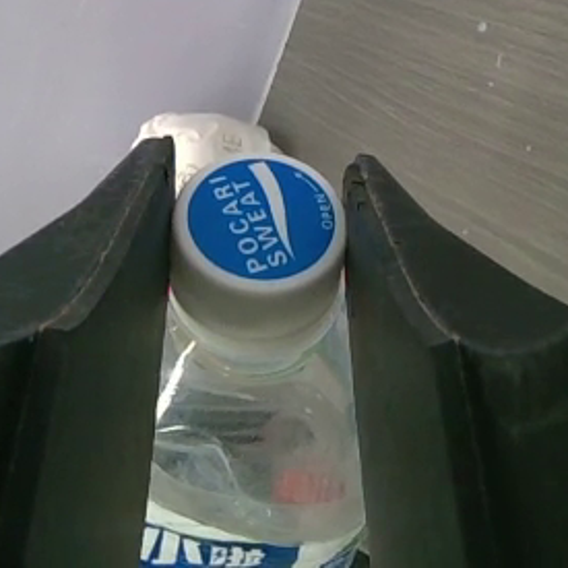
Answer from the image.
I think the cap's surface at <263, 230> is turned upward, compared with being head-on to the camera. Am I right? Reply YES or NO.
YES

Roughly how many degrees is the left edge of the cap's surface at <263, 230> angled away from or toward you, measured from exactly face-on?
5° toward me

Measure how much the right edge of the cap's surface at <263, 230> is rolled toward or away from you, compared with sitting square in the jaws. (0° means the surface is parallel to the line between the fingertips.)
4° away from me

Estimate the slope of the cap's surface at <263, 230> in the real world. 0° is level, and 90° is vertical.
60°

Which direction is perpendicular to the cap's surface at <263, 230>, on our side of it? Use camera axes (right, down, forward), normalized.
x=0.09, y=-0.48, z=-0.87

